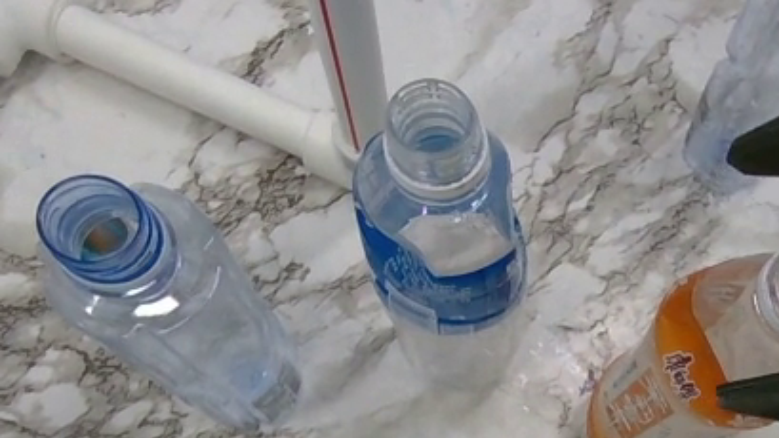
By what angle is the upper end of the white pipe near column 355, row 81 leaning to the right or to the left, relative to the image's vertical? 8° left
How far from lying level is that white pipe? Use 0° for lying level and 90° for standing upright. 88°
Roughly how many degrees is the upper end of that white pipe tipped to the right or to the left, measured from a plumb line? 1° right
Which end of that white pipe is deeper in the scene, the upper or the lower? Lower
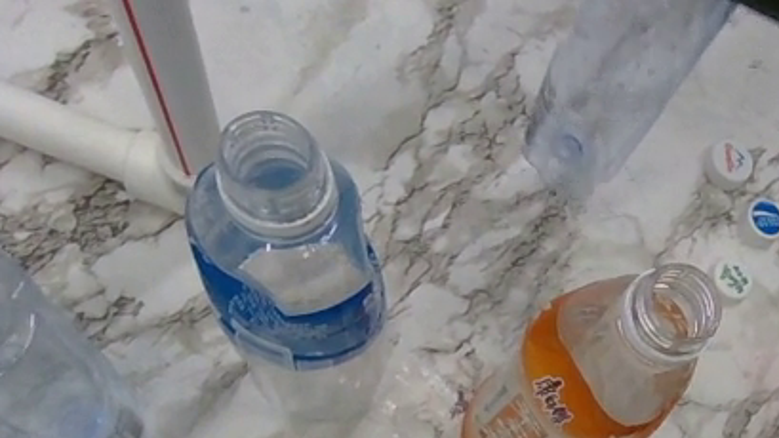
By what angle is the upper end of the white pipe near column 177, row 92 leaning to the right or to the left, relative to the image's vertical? 18° left
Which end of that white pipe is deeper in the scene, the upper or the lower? Lower
